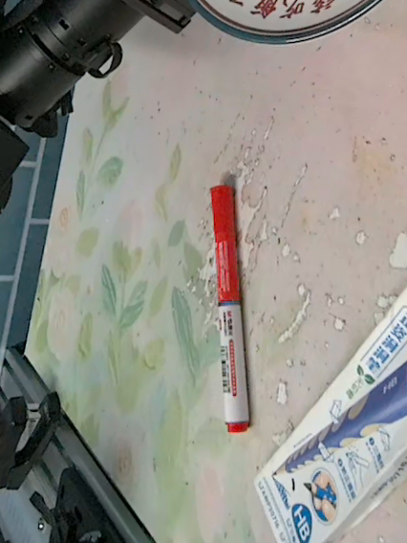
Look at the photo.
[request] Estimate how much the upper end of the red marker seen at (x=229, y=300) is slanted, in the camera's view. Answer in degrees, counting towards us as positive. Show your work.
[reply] Ends: upper (x=223, y=184); lower (x=237, y=432)
Axis, lower to upper (right, down, forward): [-0.05, -0.99, 0.10]
Result: -4
